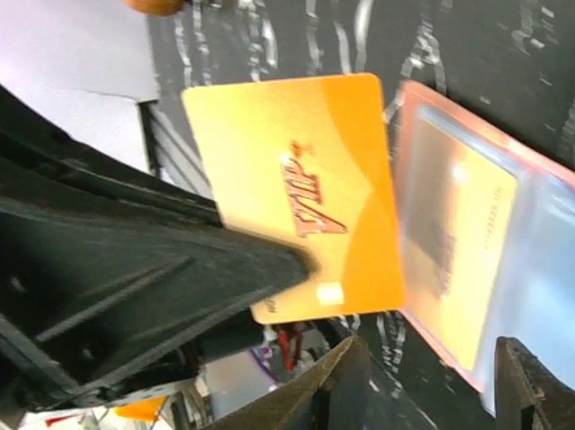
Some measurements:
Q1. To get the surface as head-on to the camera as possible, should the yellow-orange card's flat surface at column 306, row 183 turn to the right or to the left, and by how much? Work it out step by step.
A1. Normal (right, down, forward): (-0.11, 0.49, -0.87)
Result: Turn it 6° right

